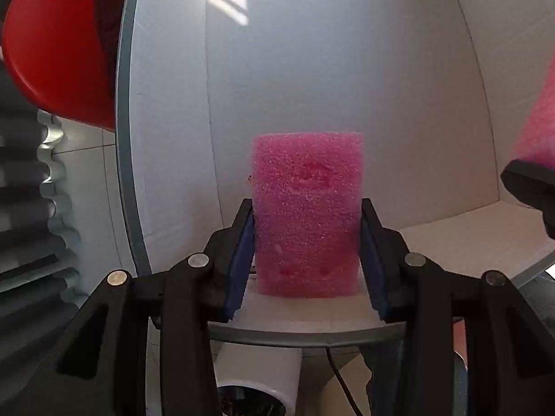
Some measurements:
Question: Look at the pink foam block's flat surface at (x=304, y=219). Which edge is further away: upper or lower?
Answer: Lower.

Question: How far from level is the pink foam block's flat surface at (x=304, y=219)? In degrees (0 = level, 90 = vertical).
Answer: 2°.

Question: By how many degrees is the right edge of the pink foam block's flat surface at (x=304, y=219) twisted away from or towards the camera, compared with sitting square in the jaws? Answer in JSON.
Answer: {"direction": "towards", "degrees": 1}

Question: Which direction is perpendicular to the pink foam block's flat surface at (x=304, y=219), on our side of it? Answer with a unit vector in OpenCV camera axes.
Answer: x=-0.11, y=0.22, z=-0.97

